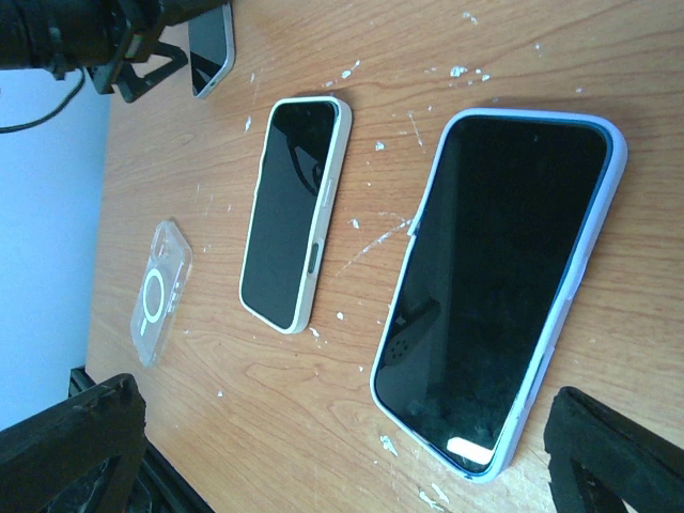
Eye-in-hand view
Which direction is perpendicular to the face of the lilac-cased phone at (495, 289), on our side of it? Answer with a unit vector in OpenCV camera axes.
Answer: [-0.73, -0.07, -0.68]
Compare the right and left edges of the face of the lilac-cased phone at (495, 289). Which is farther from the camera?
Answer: Left.
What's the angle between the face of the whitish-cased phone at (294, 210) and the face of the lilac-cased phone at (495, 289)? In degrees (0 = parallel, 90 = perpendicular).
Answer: 1 degree.
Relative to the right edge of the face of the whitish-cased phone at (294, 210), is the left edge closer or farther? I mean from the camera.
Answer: Farther.
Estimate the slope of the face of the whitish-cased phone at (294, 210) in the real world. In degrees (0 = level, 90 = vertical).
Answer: 0 degrees.
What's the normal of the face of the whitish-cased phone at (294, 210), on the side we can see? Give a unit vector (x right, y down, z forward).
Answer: [-0.72, -0.06, -0.69]
